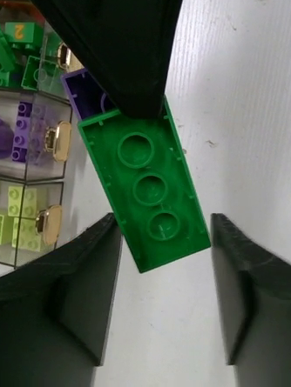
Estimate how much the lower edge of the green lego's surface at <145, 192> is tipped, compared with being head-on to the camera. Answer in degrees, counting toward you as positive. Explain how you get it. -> Normal (right, down, forward): [0.04, 0.25, -0.97]
Result: -14
